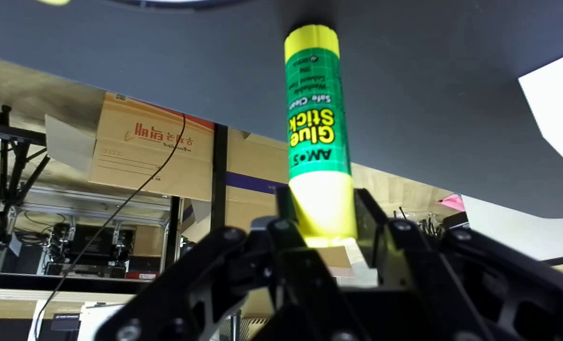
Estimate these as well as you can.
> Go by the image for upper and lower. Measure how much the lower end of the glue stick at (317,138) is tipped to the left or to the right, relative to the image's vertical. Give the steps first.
Ends: lower (325,246); upper (309,25)
Result: To the right by 4°
